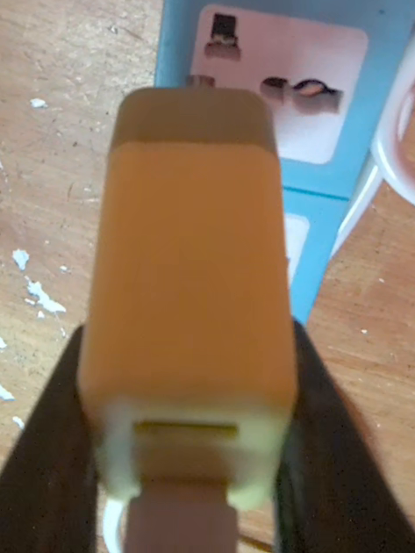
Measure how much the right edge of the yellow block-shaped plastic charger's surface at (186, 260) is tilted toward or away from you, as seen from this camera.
3° toward

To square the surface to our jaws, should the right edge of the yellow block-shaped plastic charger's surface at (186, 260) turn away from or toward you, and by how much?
Turn it 2° away from me

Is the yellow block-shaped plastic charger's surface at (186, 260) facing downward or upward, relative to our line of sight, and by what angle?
21° up

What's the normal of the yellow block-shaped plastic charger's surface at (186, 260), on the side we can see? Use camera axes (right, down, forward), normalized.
[-0.02, -0.33, -0.94]

